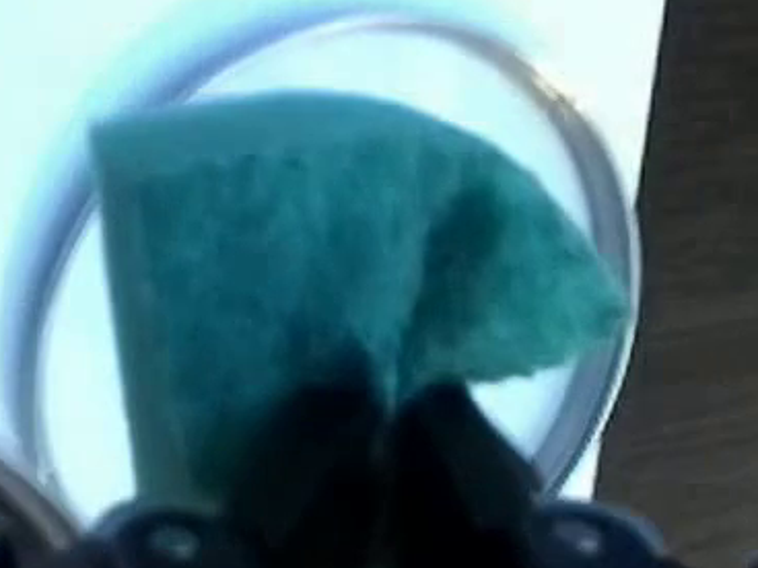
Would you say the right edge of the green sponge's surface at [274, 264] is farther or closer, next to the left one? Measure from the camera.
Farther.
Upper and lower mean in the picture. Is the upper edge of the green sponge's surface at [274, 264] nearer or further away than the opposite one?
Further away.
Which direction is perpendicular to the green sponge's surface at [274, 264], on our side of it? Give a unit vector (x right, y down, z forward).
[0.22, -0.13, -0.97]
